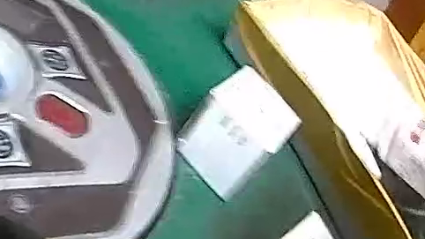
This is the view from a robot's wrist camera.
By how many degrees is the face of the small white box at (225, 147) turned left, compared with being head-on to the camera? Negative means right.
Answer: 23
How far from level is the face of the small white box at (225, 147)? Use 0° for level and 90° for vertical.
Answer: 89°
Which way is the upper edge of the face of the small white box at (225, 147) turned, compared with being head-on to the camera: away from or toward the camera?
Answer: toward
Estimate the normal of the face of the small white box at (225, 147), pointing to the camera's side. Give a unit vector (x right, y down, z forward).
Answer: [-0.38, 0.34, -0.86]
